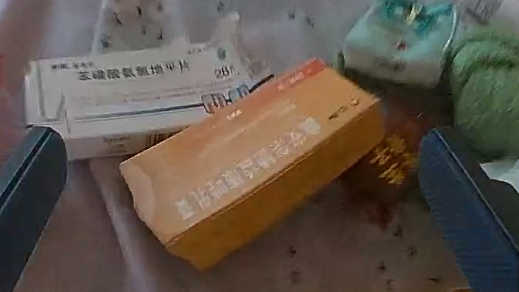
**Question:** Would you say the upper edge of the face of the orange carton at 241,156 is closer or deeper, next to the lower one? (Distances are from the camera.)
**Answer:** Deeper

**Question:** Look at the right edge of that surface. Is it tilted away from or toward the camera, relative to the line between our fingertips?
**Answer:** Toward

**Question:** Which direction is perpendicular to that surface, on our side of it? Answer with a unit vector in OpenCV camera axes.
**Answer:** x=-0.19, y=-0.57, z=-0.80

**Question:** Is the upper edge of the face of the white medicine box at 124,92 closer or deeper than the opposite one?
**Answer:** Deeper

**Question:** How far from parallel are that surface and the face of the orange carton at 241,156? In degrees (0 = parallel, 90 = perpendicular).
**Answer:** 26°

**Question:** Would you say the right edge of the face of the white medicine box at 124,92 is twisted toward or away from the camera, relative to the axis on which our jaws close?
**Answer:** Away

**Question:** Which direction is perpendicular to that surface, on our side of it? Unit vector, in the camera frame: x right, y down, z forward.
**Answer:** x=0.25, y=-0.55, z=-0.79

